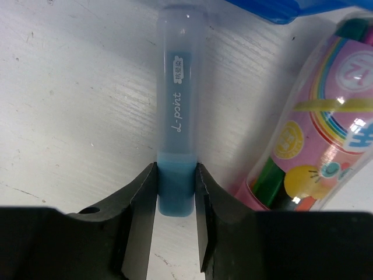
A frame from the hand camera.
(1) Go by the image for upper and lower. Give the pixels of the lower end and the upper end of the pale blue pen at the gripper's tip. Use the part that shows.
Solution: (x=174, y=215) and (x=181, y=5)
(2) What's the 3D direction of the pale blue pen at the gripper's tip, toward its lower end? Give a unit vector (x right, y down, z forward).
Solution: x=-0.04, y=0.95, z=0.31
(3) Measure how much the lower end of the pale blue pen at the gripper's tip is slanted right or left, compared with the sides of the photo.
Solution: 2 deg left.
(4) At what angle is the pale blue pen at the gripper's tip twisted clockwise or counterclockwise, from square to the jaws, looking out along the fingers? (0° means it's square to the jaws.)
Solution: 2 deg clockwise.
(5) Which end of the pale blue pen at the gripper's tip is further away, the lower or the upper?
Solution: Lower.
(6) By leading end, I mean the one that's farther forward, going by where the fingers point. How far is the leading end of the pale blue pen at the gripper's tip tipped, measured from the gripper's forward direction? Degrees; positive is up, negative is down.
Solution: 58
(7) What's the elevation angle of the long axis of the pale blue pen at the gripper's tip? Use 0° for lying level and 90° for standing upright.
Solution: 5 deg.
